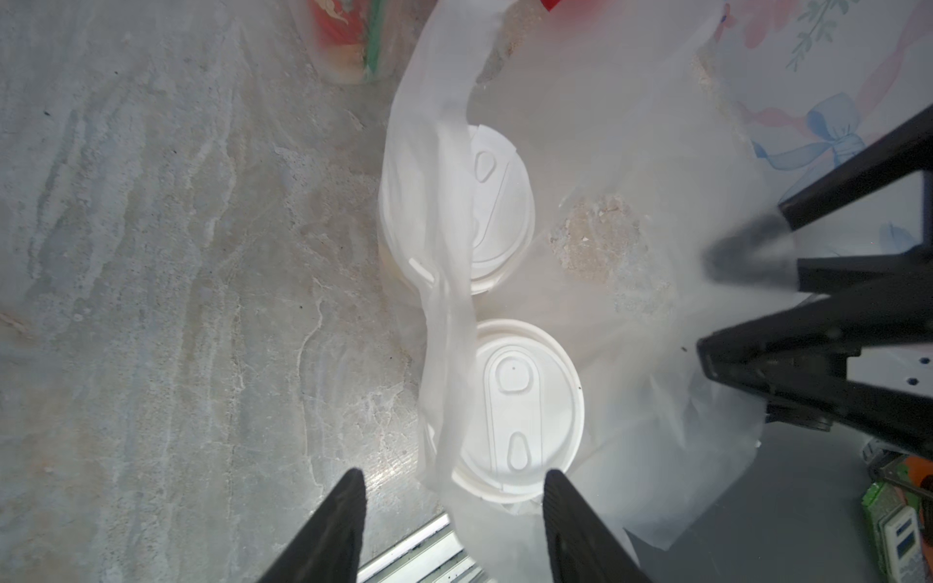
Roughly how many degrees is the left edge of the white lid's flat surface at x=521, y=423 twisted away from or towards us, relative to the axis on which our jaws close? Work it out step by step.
Normal (right, down, forward): [0.19, -0.16, -0.97]
Line between the fingertips: [1.00, 0.00, 0.02]
Result: 10 degrees towards us
